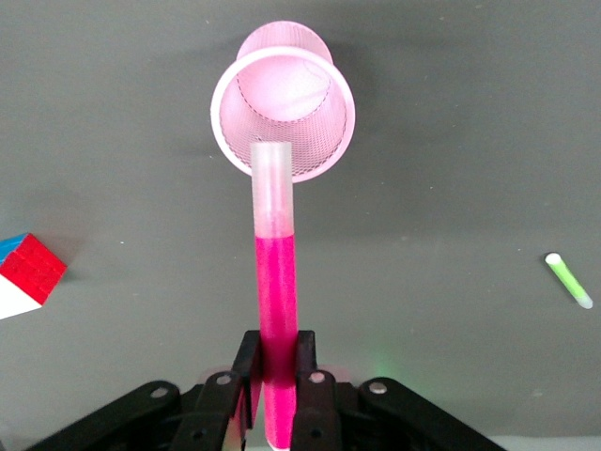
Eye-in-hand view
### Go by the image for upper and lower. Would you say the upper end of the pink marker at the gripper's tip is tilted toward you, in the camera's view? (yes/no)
Yes.

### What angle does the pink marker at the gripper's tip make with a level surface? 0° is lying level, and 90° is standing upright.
30 degrees.

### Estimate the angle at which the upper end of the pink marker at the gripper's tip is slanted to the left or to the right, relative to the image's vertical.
2 degrees left.

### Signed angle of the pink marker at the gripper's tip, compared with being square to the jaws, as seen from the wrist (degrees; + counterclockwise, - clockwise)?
0

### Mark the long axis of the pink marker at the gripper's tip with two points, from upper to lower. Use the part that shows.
<270, 143> and <281, 449>

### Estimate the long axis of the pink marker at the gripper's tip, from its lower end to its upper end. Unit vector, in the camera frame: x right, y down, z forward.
[-0.02, -0.99, -0.15]

